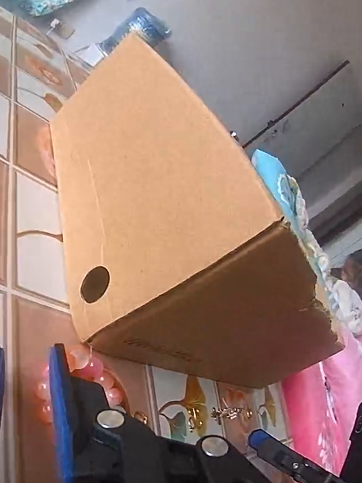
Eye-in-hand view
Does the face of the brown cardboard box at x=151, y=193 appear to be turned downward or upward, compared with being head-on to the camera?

Up

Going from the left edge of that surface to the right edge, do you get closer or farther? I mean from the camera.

Closer

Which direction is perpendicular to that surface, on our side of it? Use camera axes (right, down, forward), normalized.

[-0.58, -0.29, -0.76]

